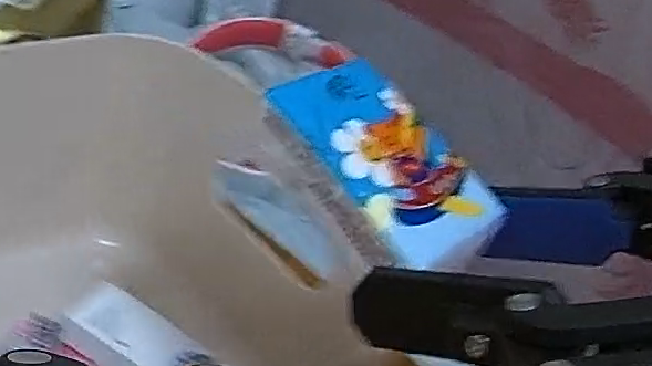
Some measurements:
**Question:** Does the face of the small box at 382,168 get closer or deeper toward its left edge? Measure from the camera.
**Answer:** closer

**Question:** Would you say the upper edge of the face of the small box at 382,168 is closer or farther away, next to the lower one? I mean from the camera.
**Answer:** farther away

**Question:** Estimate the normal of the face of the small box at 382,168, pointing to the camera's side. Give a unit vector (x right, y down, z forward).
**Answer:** [0.35, -0.62, -0.70]

